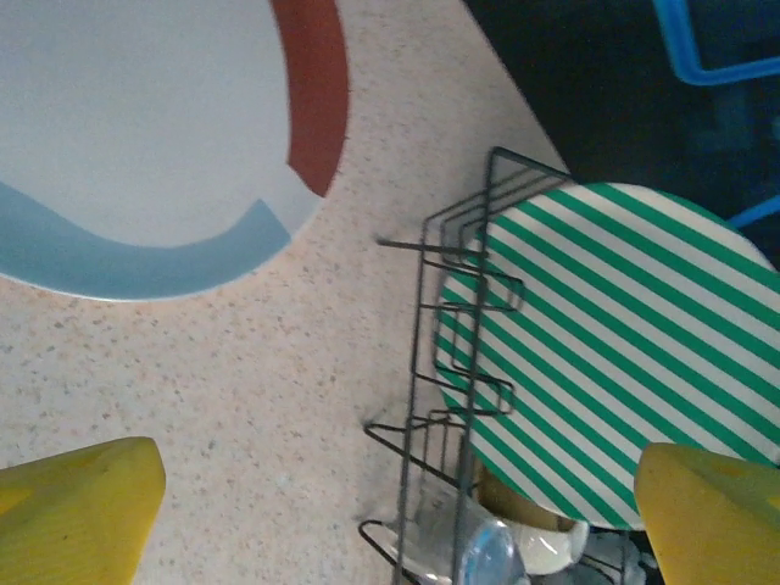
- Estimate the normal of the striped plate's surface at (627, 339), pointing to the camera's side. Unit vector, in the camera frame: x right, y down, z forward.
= [-0.55, 0.01, -0.83]
